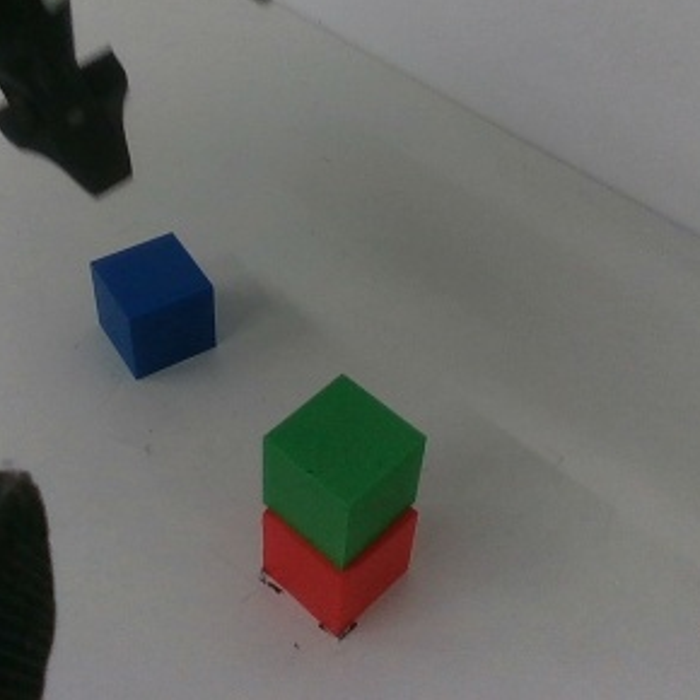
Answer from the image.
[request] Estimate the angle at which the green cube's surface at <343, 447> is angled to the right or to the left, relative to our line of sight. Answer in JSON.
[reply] {"direction": "right", "degrees": 6}
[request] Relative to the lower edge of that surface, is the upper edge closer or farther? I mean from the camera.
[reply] Farther.
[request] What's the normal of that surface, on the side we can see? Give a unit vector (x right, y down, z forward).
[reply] x=0.08, y=-0.65, z=-0.76
